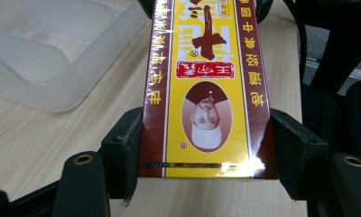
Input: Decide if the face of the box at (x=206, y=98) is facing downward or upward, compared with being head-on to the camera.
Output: Up
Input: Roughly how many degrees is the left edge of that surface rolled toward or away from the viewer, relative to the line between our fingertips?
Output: 0 degrees
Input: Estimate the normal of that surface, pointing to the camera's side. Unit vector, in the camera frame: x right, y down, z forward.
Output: [-0.04, -0.33, -0.94]
